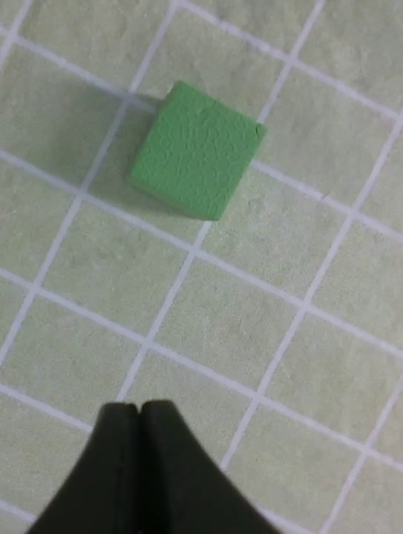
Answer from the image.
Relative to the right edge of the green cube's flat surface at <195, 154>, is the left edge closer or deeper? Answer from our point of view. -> closer
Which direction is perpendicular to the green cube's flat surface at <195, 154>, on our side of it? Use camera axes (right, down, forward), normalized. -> [0.19, 0.05, -0.98]
